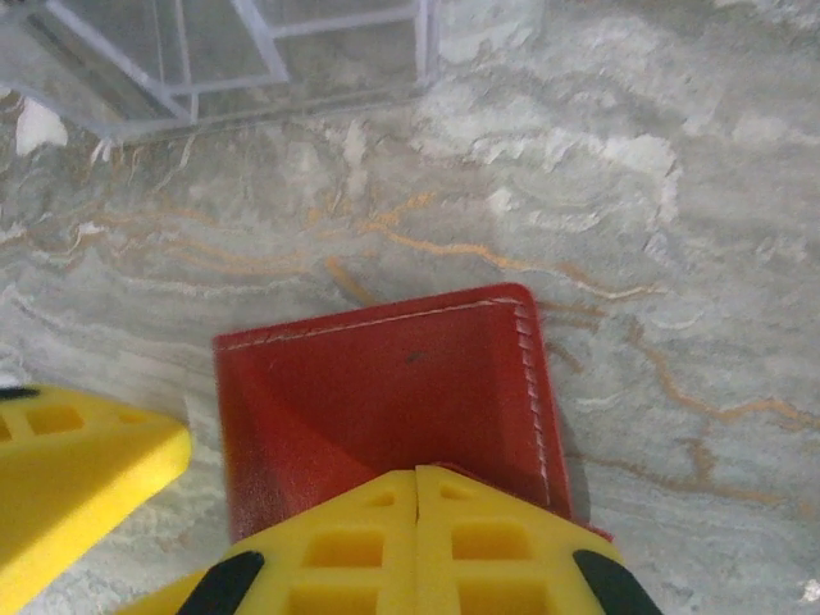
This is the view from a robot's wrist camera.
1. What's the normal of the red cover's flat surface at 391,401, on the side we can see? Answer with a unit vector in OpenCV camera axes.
x=-0.34, y=0.00, z=-0.94
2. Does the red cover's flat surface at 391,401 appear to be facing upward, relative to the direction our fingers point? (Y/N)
Y
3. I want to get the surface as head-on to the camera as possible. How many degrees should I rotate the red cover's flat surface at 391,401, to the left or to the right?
turn it 22° to the right
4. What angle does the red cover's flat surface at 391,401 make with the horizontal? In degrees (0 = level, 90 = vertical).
3°
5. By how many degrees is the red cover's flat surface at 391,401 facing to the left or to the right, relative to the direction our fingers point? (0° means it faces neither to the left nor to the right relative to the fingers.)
21° to the left
